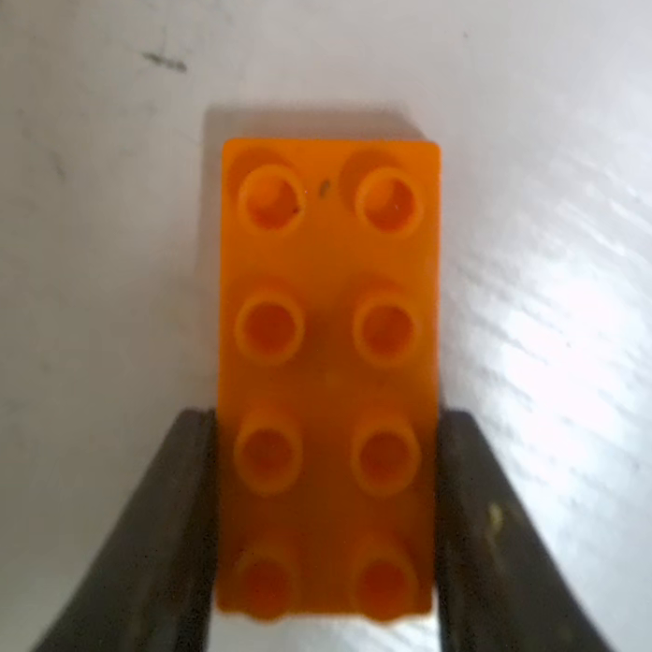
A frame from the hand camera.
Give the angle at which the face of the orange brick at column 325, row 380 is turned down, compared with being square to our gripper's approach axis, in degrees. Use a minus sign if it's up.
-28
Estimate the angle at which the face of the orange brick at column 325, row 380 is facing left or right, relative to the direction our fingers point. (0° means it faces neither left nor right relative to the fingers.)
left by 1°
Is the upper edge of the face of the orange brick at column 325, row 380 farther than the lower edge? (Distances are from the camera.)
no
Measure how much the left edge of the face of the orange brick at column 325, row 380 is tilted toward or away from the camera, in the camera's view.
away from the camera by 1°
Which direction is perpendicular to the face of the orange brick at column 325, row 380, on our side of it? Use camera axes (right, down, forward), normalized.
[-0.02, 0.31, -0.95]
